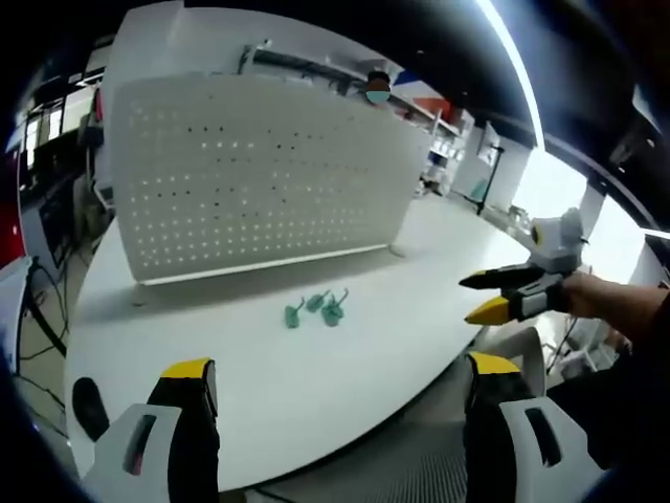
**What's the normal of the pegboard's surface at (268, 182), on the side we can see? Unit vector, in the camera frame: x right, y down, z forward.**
x=0.53, y=0.55, z=-0.65

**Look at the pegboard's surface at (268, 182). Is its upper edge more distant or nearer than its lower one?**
Nearer.

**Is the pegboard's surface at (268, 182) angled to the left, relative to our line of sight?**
No.

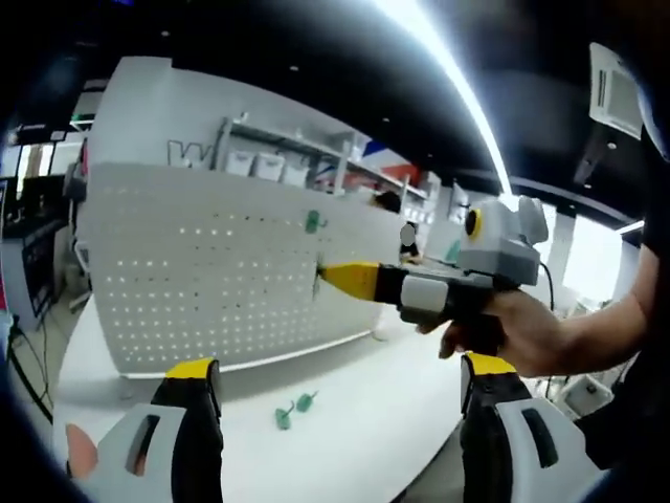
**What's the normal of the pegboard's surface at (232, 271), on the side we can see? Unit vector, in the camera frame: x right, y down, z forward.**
x=0.63, y=0.28, z=-0.73

